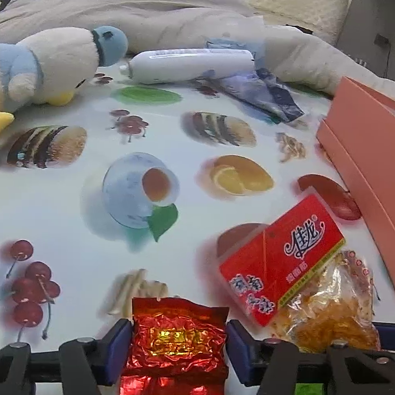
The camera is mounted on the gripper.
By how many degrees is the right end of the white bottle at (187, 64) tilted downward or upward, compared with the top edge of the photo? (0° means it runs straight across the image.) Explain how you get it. Ends: right (254, 62); left (121, 73)
Result: up by 4°
